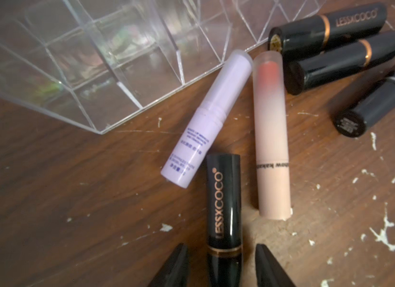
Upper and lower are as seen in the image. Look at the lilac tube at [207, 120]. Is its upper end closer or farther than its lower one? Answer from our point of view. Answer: Farther
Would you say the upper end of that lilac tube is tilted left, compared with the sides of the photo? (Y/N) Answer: N
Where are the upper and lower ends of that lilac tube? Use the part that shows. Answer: [246, 52] and [173, 182]
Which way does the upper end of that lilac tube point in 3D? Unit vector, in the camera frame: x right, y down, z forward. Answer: x=0.51, y=-0.85, z=0.17
